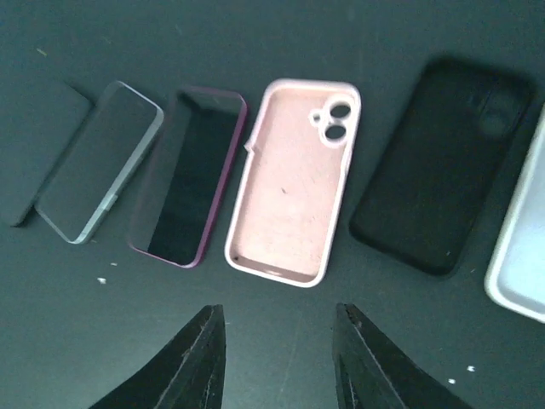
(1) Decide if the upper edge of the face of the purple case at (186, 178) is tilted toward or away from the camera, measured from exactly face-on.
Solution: away
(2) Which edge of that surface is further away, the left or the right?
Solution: left
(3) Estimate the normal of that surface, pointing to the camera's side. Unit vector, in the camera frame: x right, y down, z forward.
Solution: (-0.27, -0.18, -0.95)
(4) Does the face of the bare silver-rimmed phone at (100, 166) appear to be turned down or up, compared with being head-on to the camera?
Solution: up
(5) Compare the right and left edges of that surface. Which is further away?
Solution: left
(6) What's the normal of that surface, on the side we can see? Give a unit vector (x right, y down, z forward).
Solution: (-0.28, -0.18, -0.94)
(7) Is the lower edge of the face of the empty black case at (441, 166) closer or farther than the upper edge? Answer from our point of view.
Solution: closer
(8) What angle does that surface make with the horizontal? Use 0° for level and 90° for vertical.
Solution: 1 deg
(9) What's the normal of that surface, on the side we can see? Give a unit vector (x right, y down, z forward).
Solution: (-0.25, -0.19, -0.95)
